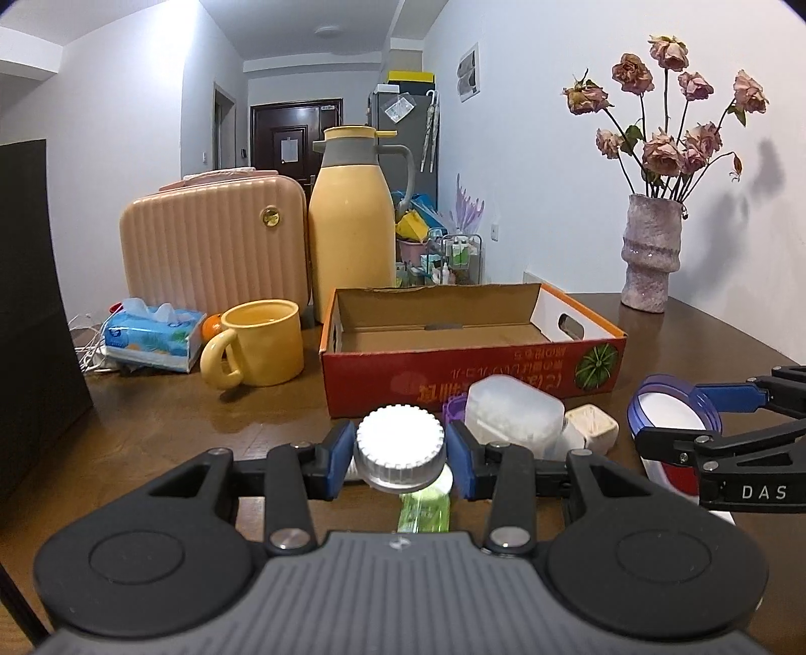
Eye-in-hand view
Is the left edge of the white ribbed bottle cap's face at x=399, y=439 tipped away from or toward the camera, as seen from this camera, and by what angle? Away from the camera by 3 deg
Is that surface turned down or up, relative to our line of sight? Up
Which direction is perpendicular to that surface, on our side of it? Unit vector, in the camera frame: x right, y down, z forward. (-0.04, -0.86, -0.51)
